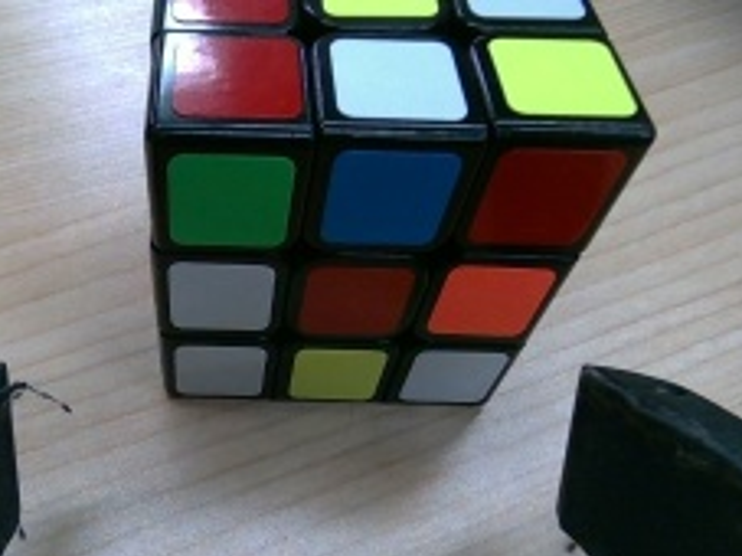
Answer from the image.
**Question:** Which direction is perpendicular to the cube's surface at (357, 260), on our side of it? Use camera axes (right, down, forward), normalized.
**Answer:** [0.11, 0.70, -0.71]

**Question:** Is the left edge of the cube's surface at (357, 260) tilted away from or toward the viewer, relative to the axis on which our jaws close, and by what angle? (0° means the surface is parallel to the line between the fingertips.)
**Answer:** 1° away from the viewer.

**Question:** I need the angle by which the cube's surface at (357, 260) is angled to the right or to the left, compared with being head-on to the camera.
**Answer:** 8° to the right.

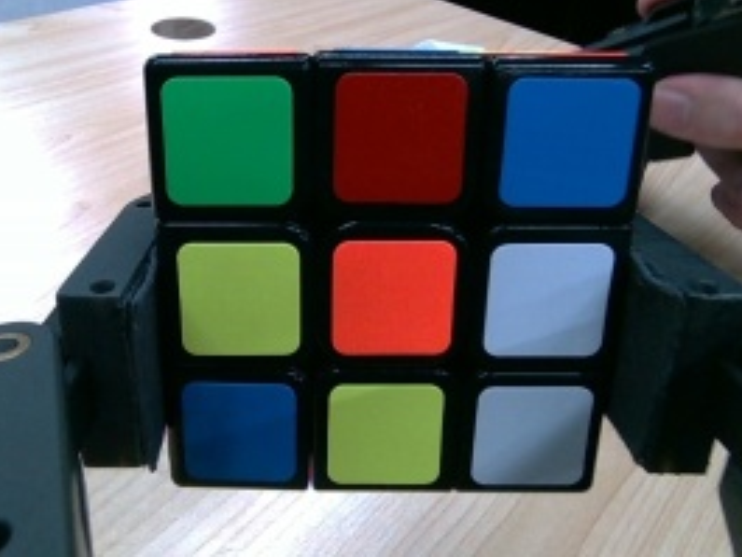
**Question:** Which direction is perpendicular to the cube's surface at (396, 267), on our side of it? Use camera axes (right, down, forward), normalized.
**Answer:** [0.06, 0.29, -0.96]

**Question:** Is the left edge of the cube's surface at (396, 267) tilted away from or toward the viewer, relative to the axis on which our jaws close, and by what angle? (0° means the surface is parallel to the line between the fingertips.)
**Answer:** 2° away from the viewer.

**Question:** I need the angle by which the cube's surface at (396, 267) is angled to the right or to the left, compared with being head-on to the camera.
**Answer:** 6° to the right.

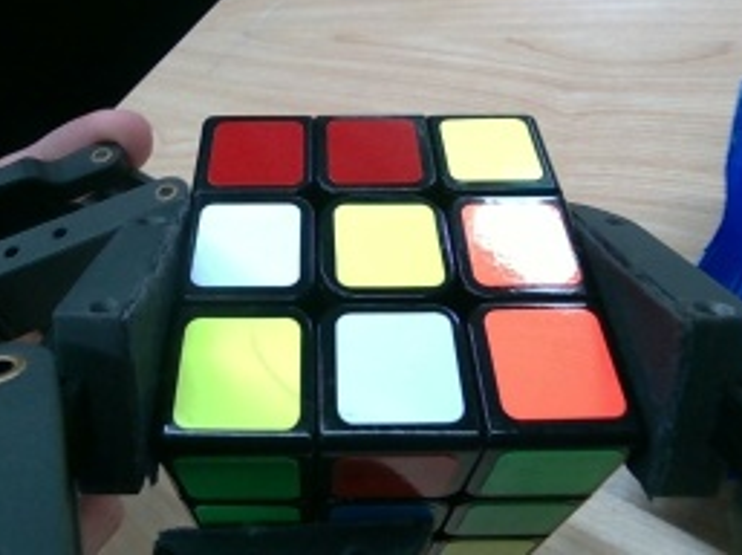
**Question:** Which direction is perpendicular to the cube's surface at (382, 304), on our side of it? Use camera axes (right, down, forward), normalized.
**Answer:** [0.05, -0.55, -0.83]

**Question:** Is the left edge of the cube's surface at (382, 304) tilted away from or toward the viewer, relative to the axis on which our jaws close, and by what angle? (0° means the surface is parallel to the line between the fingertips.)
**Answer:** 1° away from the viewer.

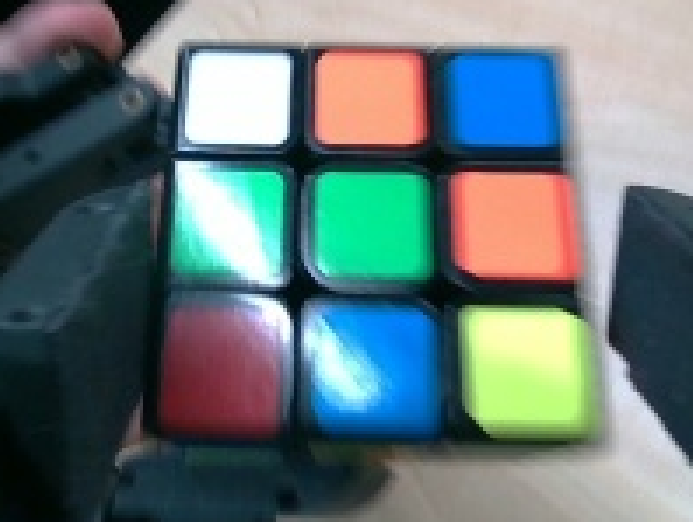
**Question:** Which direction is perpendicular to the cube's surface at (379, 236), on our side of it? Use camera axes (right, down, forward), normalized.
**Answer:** [0.03, -0.29, -0.96]

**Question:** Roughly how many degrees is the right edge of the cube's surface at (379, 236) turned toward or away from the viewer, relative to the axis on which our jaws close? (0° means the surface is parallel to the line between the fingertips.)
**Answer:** 0°.

